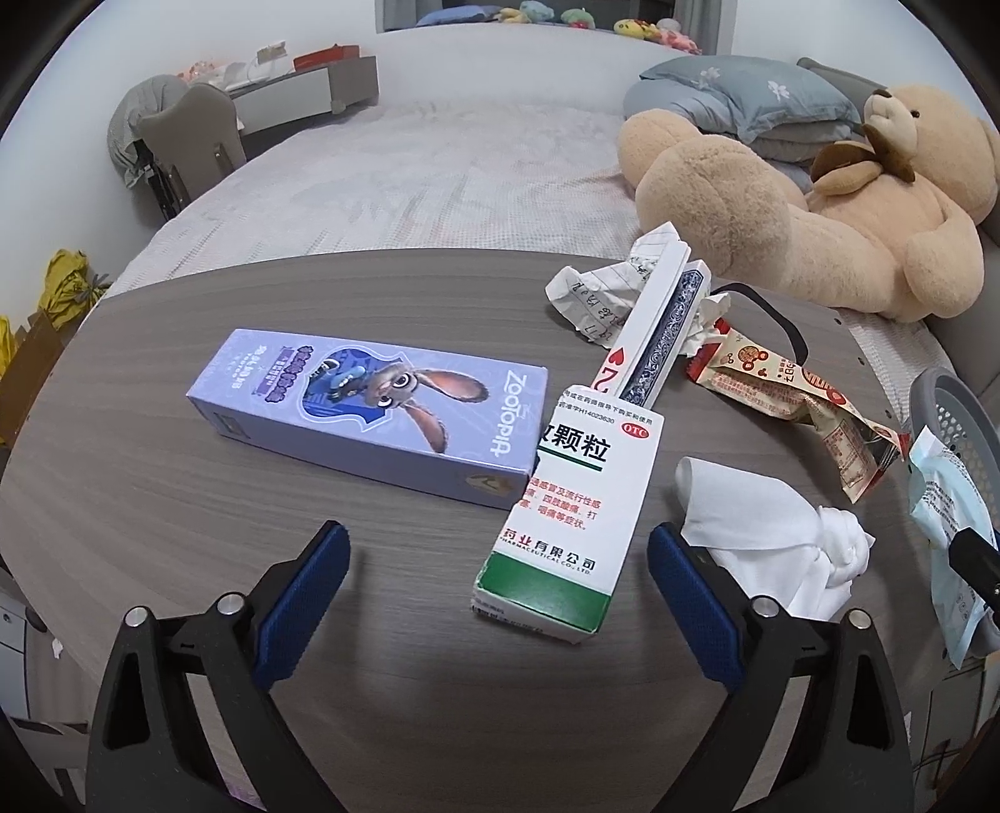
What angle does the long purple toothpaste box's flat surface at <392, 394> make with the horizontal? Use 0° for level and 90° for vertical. 2 degrees
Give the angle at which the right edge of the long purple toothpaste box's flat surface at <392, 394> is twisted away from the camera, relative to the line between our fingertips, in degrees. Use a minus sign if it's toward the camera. 0
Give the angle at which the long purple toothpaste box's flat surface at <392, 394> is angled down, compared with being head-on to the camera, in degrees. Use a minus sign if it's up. -38
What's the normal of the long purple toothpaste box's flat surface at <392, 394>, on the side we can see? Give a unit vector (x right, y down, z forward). [0.01, -0.58, -0.81]
